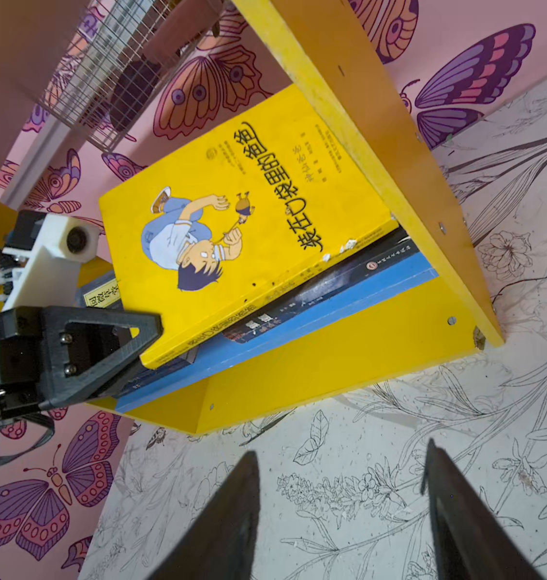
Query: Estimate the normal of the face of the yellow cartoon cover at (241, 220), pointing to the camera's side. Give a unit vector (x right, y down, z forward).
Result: x=-0.40, y=-0.23, z=-0.89
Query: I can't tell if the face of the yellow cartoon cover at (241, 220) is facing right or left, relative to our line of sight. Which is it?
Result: Left
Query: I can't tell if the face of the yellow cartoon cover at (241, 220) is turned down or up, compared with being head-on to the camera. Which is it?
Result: Up
